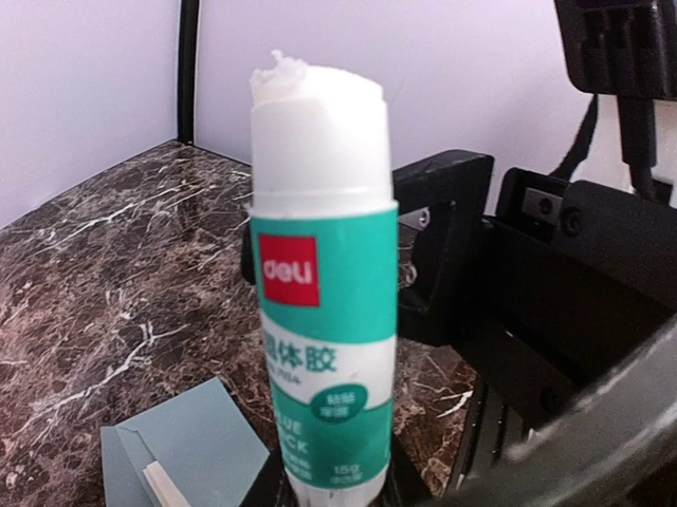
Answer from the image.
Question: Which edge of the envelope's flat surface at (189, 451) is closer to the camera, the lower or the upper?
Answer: Lower.

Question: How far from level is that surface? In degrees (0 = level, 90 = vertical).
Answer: 2°.

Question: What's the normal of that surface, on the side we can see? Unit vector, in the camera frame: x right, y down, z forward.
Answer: (0.19, -0.75, -0.64)

